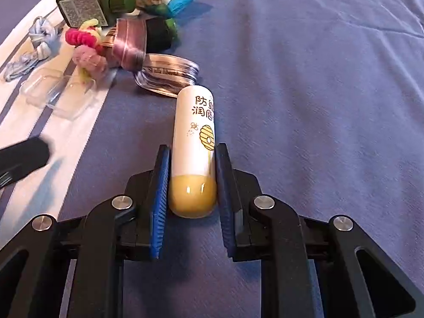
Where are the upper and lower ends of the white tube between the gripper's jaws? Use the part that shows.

(195, 85) and (193, 218)

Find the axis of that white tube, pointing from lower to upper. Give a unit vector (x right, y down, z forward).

[-0.03, -0.87, 0.49]

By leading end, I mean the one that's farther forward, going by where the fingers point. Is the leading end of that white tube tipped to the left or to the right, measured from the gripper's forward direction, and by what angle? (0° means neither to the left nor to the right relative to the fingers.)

1° to the right

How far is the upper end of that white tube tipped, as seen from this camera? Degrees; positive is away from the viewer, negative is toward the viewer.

33

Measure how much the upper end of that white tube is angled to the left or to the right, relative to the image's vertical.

1° to the right

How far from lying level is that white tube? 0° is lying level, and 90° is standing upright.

0°

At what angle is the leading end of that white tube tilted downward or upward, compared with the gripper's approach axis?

31° upward

